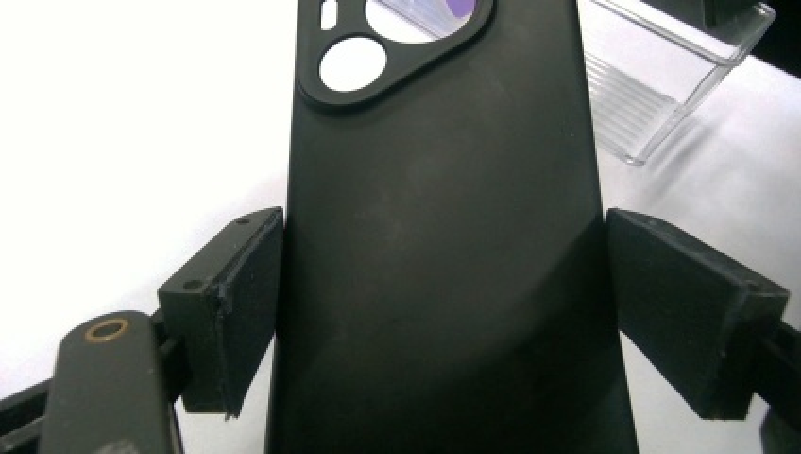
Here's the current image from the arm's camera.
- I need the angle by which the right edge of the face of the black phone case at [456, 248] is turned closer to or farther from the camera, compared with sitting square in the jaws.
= closer by 2°
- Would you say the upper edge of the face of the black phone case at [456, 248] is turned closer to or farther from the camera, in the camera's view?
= farther
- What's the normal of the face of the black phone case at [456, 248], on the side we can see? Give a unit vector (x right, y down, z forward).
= (-0.04, -0.24, -0.97)
